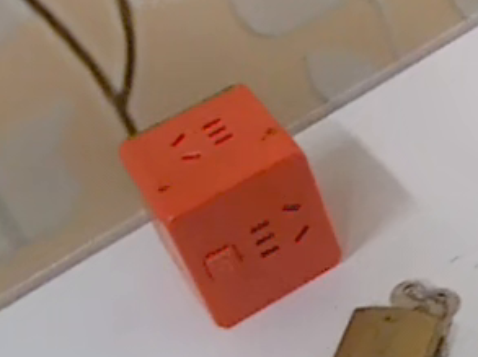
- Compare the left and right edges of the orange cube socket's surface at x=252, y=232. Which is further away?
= The right edge.
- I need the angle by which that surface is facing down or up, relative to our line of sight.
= 28° down.
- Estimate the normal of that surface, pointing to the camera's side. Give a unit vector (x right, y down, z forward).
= x=0.33, y=0.40, z=-0.85
